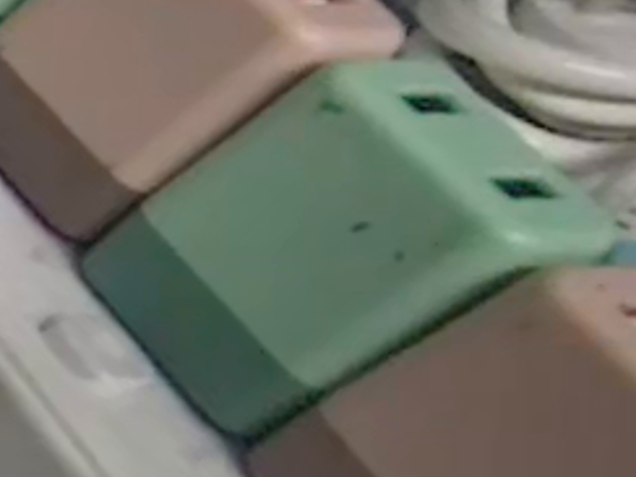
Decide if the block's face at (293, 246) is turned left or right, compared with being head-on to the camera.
Left.
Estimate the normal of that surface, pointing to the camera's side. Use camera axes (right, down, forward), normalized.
[-0.52, -0.02, -0.86]
